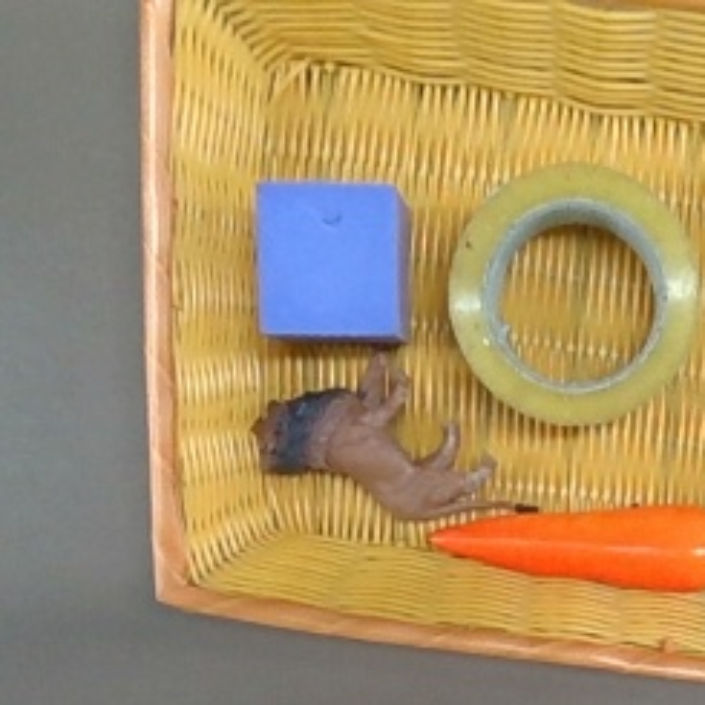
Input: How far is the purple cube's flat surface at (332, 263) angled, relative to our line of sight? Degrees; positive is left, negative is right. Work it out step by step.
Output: Normal (right, down, forward): (-0.15, -0.06, -0.99)
Result: 10
